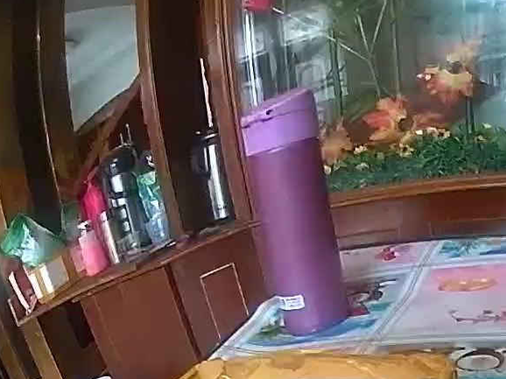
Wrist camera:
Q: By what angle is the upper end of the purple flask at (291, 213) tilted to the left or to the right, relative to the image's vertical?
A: to the left by 12°
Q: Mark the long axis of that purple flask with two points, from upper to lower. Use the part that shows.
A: (271, 96) and (319, 330)
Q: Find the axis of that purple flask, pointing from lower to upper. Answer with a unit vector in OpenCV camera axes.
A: x=-0.27, y=-0.96, z=-0.06
